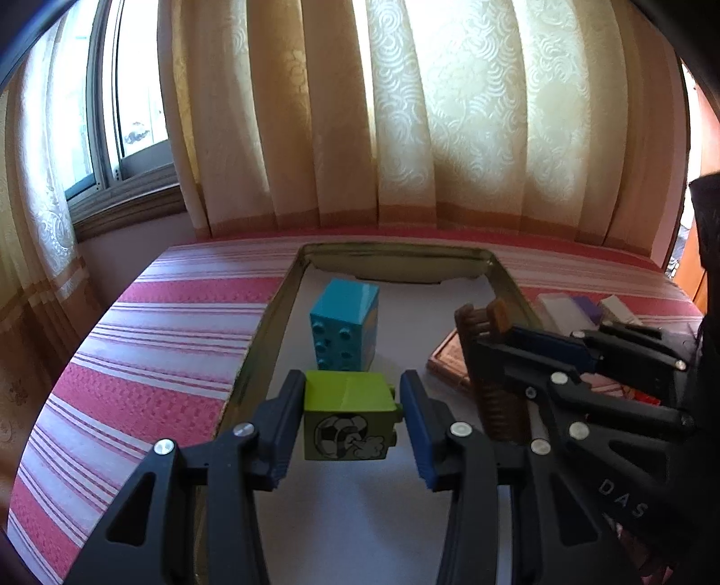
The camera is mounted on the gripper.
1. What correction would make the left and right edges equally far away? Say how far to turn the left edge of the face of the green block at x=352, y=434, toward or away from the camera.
Turn it away from the camera by 4°
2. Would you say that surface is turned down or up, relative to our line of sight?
Down
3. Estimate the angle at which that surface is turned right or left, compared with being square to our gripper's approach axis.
Right by 3°
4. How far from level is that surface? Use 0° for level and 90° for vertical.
66°
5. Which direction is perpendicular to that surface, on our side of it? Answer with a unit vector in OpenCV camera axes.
[0.09, 0.18, -0.98]
